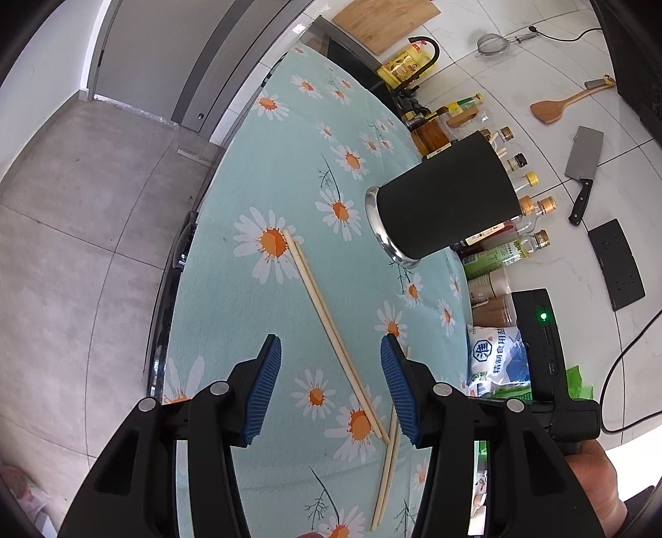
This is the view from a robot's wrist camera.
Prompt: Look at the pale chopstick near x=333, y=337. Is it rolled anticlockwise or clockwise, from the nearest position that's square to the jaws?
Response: anticlockwise

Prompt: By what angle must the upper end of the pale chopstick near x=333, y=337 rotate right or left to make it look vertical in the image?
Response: turn it 25 deg right

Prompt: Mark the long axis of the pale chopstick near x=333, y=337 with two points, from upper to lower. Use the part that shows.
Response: x=285, y=228 and x=384, y=444

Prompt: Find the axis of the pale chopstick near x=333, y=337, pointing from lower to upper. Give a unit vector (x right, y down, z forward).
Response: (-0.41, -0.91, 0.06)

